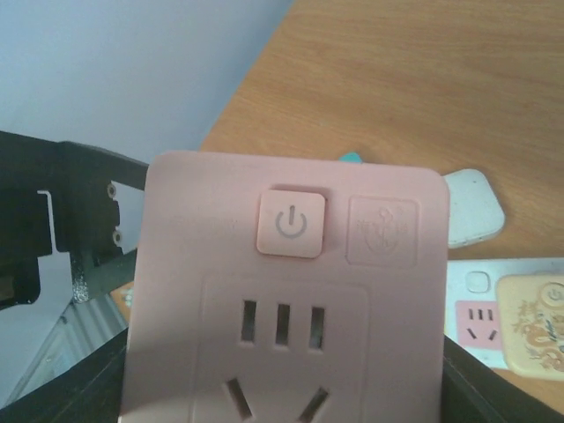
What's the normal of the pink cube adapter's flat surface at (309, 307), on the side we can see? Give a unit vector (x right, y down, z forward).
(-0.09, -0.13, -0.99)
